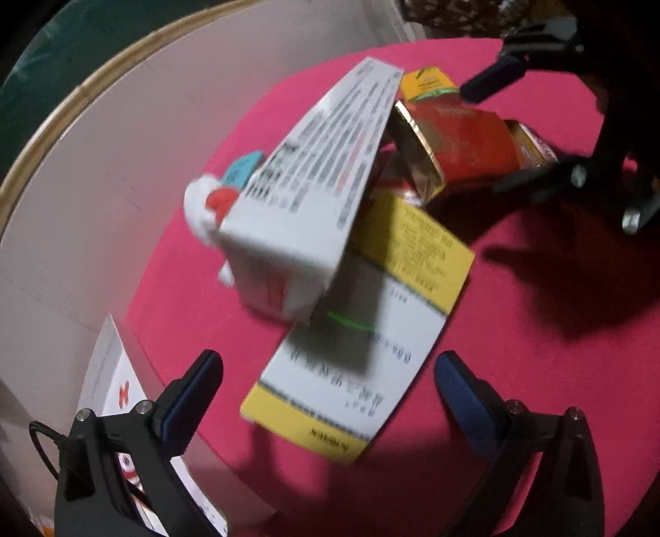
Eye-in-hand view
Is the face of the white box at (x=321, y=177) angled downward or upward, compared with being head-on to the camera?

Up

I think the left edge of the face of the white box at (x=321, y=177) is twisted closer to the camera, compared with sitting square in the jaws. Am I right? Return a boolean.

True

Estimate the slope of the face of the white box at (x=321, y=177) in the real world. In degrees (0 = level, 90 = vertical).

36 degrees

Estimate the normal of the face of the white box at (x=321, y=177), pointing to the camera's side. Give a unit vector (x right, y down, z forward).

(0.18, -0.45, -0.88)

